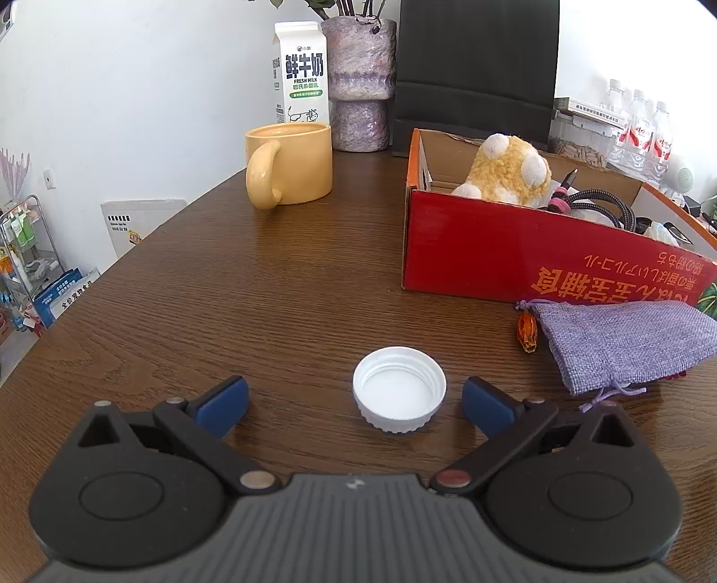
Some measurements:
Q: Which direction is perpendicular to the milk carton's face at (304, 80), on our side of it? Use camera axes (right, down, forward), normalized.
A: (0.41, 0.54, -0.74)
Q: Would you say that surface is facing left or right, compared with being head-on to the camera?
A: right
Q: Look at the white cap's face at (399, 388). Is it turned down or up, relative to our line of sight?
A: up
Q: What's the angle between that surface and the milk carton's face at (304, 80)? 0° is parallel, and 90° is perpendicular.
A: 87 degrees
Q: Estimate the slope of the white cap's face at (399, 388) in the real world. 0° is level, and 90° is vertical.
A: 2 degrees
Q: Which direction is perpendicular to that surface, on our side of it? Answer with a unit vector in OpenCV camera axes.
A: (0.01, -0.78, -0.63)
